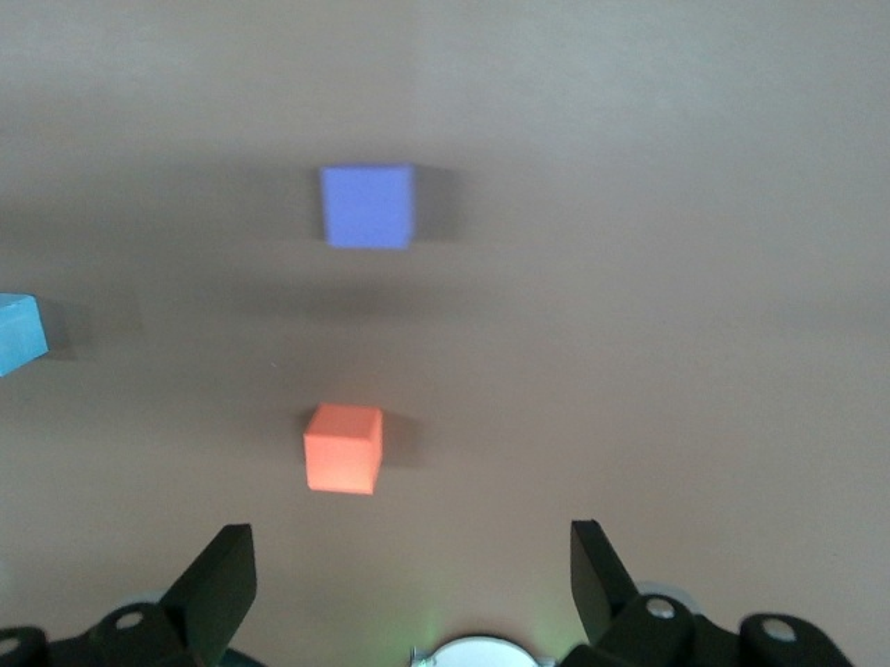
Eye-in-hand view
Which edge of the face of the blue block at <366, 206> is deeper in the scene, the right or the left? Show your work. Normal (right, down, forward): [-0.11, 0.35, -0.93]
Result: left
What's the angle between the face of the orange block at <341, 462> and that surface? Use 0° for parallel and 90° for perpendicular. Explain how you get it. Normal (right, down, forward): [-0.07, 0.36, -0.93]
Other normal: [-0.11, 0.35, -0.93]
Result: 3 degrees
